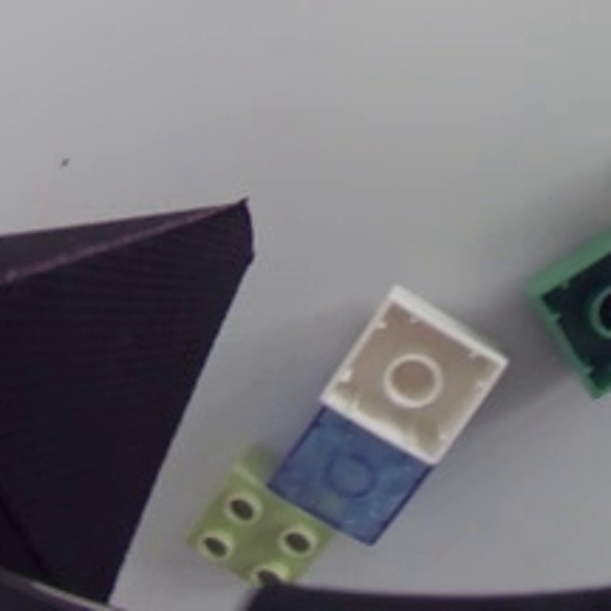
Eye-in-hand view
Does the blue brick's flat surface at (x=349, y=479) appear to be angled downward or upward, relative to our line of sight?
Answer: down
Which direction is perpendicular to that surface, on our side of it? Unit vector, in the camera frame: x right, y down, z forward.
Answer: (-0.21, 0.17, -0.96)
